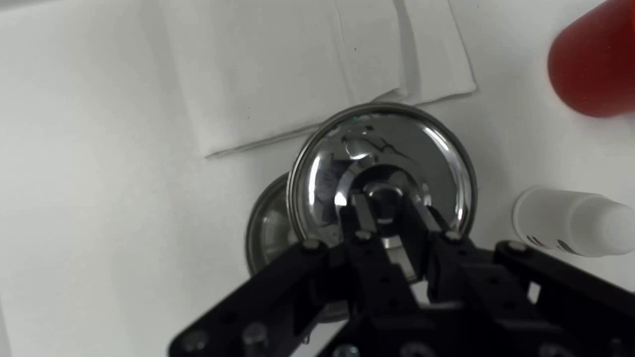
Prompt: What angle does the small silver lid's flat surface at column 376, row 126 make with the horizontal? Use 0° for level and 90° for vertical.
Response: 3°

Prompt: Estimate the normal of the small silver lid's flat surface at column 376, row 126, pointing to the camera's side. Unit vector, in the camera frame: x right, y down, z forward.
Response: [-0.01, -0.02, -1.00]

